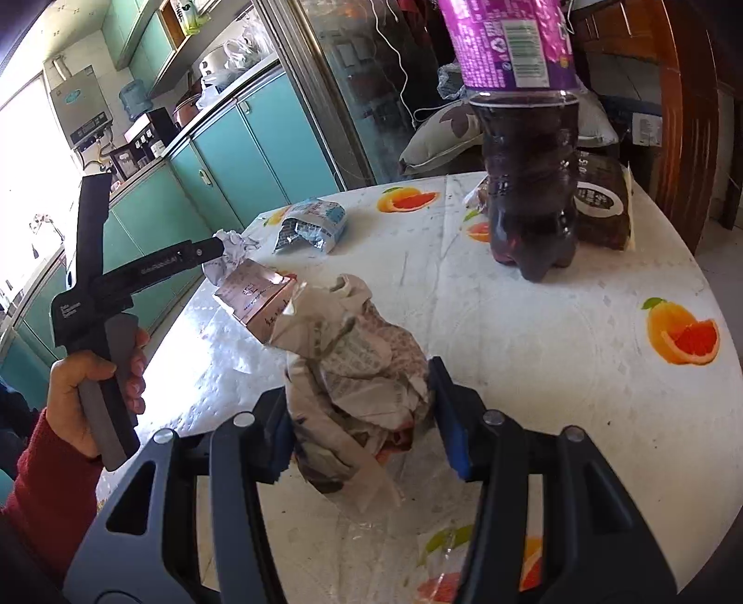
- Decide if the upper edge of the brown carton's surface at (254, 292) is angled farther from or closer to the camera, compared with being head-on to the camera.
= Farther
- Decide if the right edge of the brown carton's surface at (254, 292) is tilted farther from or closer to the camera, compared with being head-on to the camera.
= Closer
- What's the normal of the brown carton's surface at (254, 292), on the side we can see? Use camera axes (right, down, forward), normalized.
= x=-0.33, y=-0.65, z=-0.68
